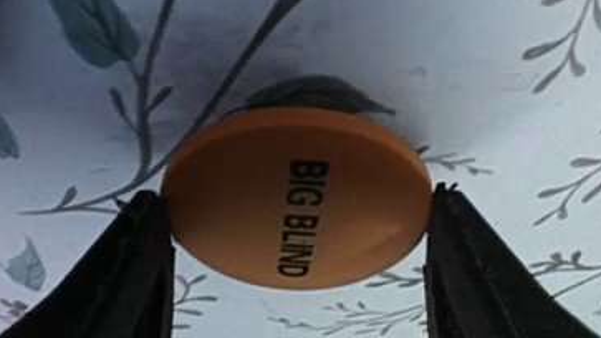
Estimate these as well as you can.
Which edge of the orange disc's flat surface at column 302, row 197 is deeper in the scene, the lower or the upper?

the lower edge

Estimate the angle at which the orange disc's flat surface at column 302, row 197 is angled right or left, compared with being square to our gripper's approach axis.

3 deg left

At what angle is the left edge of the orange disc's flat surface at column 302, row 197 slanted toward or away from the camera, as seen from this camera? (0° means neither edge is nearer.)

3 deg away from the camera

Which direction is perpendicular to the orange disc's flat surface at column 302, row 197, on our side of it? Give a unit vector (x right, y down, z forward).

(-0.04, 0.64, -0.77)

